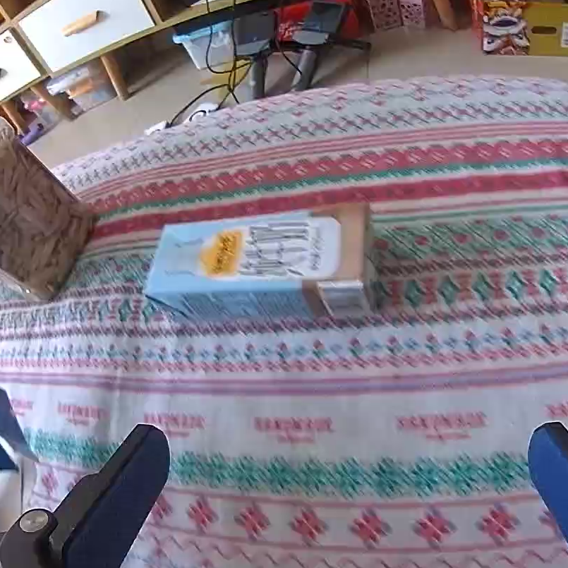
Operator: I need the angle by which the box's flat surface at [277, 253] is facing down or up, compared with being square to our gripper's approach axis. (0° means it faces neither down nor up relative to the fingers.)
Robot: up by 41°
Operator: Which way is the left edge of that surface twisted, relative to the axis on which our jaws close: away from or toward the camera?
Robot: away
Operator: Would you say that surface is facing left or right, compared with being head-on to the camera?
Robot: left
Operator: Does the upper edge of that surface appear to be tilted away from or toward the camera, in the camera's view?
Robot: away
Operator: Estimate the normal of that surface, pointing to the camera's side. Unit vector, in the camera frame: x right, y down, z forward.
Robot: [-0.32, -0.47, -0.82]
